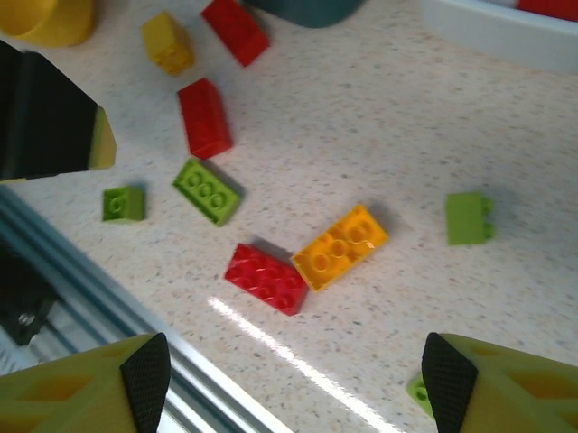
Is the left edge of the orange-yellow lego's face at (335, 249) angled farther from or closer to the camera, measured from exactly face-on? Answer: Farther.
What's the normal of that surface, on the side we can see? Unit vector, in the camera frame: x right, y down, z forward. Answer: [-0.35, -0.16, -0.92]
